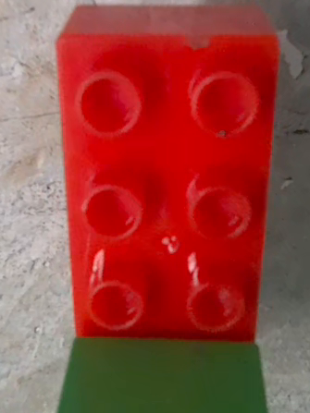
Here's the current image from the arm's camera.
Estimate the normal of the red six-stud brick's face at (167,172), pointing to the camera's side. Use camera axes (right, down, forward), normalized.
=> [0.00, 0.38, -0.93]
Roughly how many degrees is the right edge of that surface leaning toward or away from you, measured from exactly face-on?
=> away from me by 1°
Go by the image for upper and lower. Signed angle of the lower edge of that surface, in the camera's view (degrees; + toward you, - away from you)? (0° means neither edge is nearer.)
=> -19
